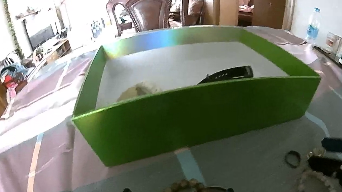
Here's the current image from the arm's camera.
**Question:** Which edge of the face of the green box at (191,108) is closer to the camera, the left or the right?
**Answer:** the left edge

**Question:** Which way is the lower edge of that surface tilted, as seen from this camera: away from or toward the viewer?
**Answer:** away from the viewer

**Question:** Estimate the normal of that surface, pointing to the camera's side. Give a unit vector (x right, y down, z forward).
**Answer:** (0.23, 0.55, -0.80)

